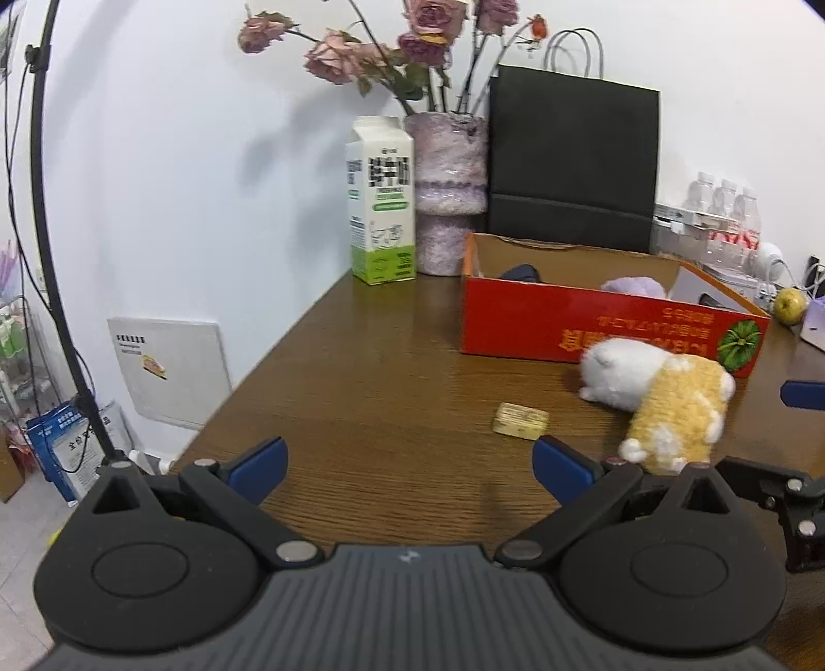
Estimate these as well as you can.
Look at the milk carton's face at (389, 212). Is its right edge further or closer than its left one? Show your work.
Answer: Normal (right, down, forward): [0.46, 0.36, -0.81]
Result: further
